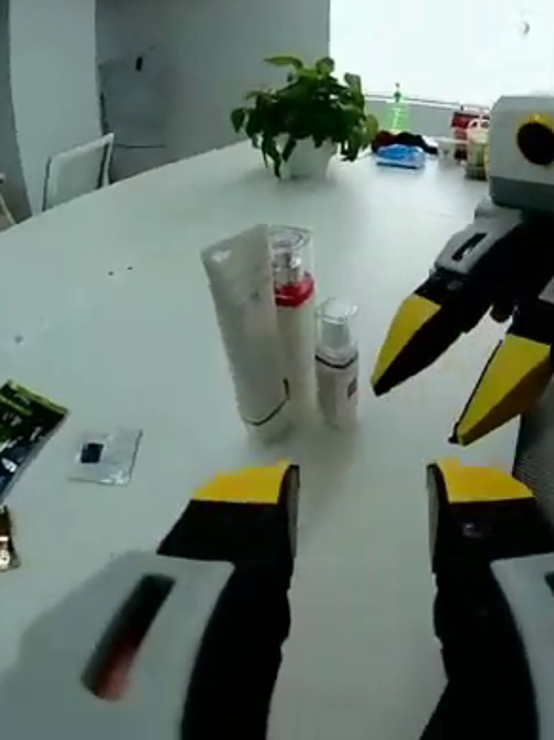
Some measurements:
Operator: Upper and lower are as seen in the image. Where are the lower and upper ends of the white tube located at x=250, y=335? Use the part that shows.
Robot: x=271, y=438 and x=233, y=230
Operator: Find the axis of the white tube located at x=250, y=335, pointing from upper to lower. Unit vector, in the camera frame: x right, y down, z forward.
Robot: [0.12, 0.76, 0.64]
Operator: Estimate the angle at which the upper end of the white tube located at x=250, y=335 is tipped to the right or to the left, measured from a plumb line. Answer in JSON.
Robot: {"direction": "left", "degrees": 2}
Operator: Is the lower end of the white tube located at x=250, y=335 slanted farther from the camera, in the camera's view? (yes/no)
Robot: Yes
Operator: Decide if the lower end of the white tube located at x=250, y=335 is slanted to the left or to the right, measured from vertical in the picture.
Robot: Right
